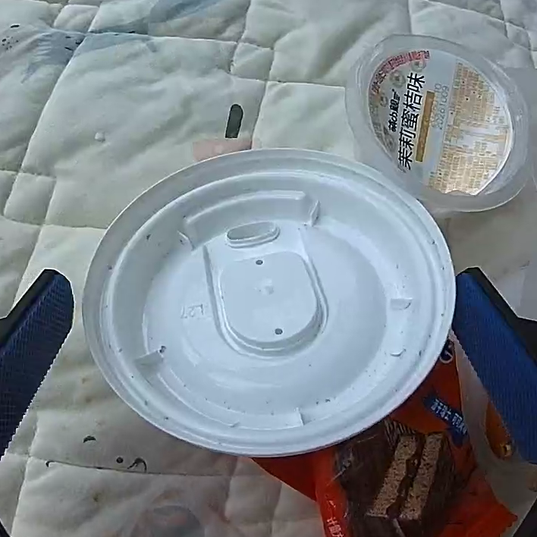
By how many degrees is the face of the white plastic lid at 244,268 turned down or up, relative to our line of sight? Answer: up by 23 degrees
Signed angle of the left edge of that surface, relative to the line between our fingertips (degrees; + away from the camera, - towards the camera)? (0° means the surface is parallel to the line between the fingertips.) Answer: 5
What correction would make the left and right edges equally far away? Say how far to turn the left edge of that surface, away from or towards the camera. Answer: turn it towards the camera by 6 degrees
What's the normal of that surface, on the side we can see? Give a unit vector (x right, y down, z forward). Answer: (-0.05, -0.39, -0.92)
